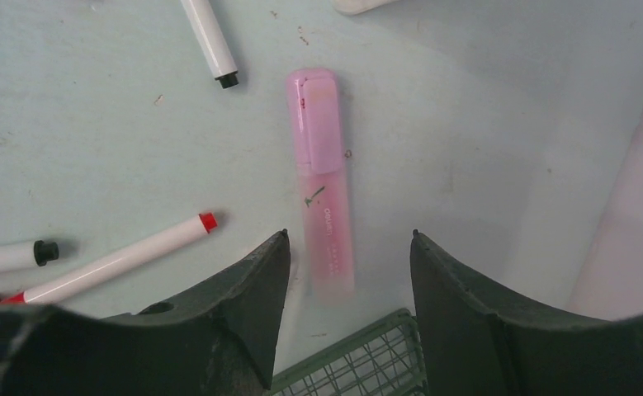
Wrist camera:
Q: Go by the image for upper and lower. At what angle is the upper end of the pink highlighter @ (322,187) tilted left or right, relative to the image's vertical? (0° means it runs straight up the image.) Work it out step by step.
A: Ends: upper (307,69); lower (336,301)
Result: 7 degrees left
